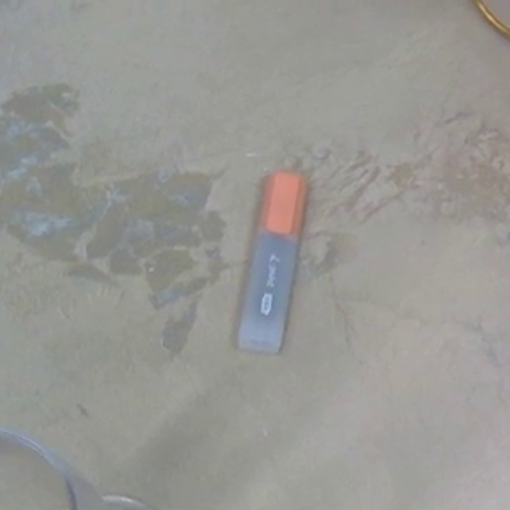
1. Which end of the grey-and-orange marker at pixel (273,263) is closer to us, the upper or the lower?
lower
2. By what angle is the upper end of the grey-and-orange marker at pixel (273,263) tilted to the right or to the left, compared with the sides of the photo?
9° right
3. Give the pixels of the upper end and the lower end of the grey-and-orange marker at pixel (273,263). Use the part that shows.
(288,171) and (259,352)
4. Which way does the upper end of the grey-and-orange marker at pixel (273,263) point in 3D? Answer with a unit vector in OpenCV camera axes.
[0.18, -0.92, 0.35]
